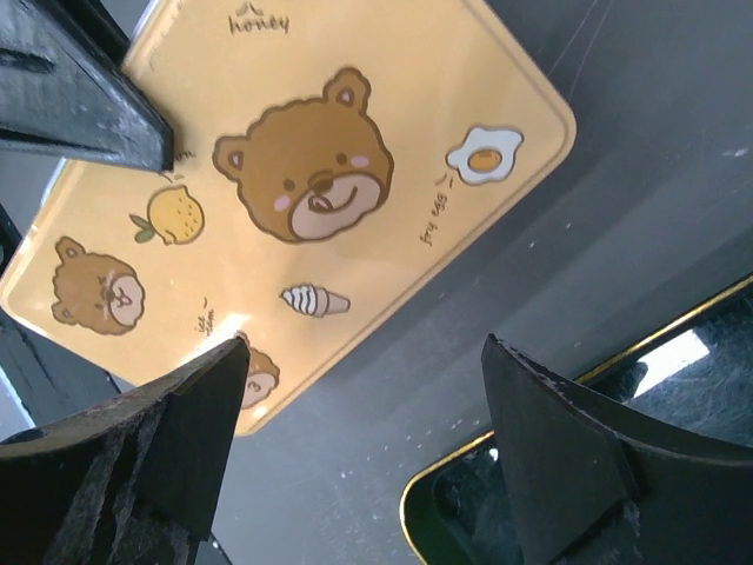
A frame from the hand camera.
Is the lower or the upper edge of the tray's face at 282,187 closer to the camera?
the upper edge
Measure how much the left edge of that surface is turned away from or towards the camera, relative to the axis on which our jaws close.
away from the camera by 2°
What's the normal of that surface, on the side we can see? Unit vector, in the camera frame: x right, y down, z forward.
[-0.02, 0.47, -0.88]
